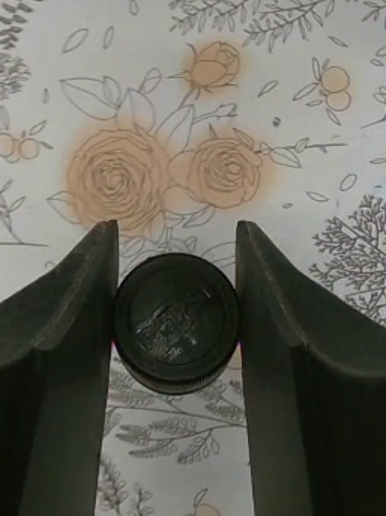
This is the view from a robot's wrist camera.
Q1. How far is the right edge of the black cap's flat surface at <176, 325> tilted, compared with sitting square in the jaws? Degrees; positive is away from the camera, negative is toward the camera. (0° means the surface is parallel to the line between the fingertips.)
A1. -1

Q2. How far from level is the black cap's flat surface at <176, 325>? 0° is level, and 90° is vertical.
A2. 25°

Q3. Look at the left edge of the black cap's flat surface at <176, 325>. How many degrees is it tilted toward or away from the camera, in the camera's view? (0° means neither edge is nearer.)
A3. 2° away

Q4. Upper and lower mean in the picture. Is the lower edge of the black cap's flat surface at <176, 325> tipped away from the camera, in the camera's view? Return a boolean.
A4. False

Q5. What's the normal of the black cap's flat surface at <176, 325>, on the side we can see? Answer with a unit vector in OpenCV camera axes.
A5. [-0.01, -0.30, -0.95]

